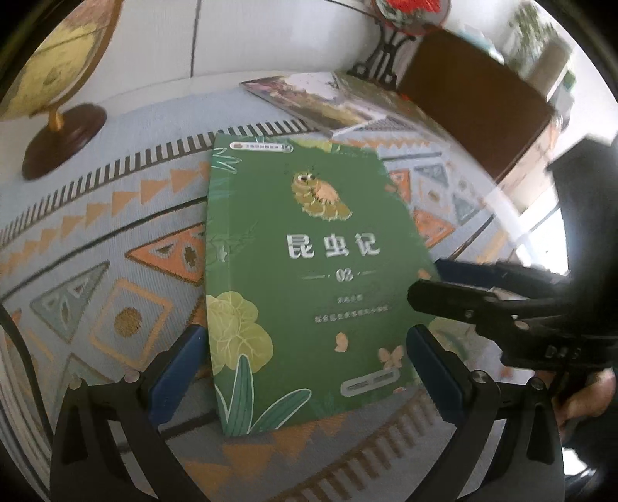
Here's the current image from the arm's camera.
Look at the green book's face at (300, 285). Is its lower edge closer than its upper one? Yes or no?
Yes
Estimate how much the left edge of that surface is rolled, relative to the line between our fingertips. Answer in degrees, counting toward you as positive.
14
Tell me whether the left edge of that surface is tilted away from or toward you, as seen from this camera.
Toward
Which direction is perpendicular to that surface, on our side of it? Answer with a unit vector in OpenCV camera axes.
[0.27, -0.50, -0.82]
